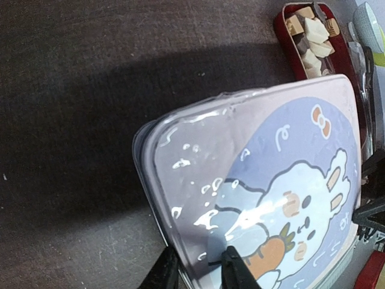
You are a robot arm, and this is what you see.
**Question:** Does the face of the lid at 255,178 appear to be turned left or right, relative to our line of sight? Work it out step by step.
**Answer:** Normal (right, down, forward): x=0.35, y=0.04, z=-0.94
Result: Right.

